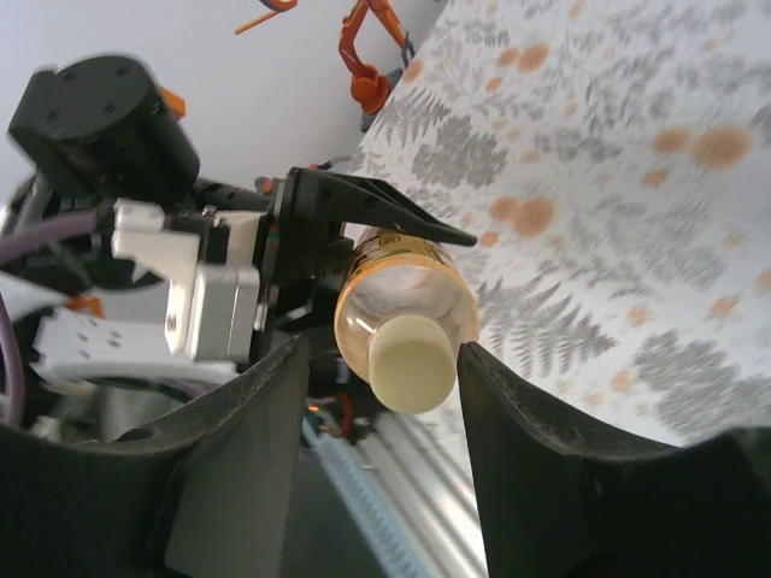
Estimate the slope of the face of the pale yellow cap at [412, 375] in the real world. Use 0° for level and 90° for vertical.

53°.

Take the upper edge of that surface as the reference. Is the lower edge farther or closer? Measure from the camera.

Farther.

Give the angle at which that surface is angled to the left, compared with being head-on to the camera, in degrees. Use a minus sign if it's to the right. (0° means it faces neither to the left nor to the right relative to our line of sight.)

-5

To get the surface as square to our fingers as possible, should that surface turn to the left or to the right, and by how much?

Turn it 3° to the left.

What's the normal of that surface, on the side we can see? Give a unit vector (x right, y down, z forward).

[0.03, 0.19, -0.98]

